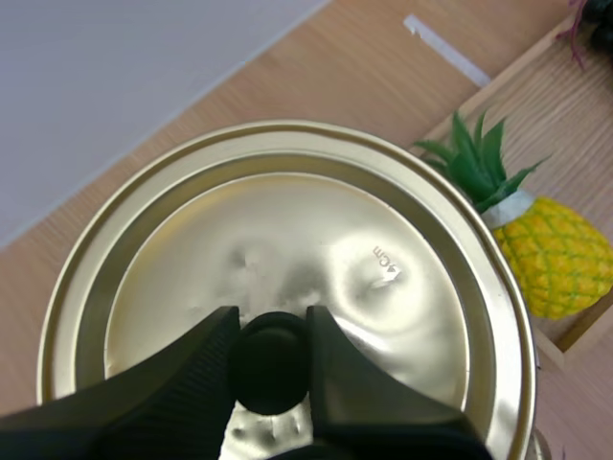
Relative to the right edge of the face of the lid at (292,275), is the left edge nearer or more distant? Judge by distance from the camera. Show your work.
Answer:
Normal (right, down, forward): (-0.11, -0.09, -0.99)
Result: more distant
